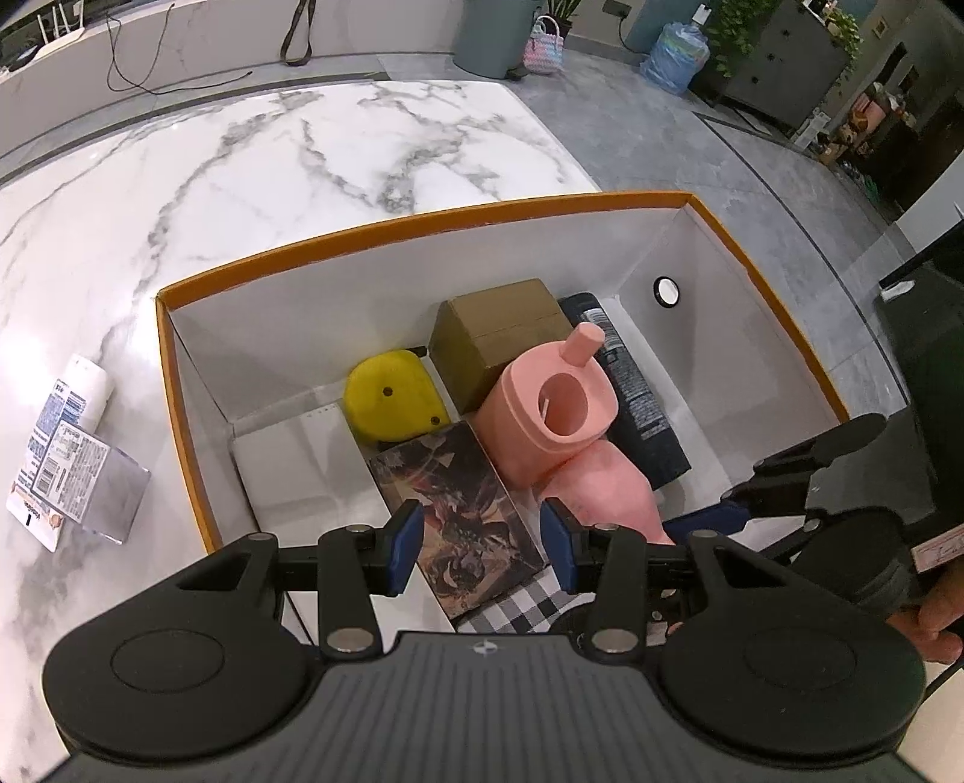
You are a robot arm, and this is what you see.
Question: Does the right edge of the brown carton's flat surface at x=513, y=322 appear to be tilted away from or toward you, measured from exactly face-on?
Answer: Away from me.

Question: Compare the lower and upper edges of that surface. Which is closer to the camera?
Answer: The lower edge.

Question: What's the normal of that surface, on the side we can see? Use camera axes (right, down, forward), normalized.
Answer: [0.27, -0.43, -0.86]

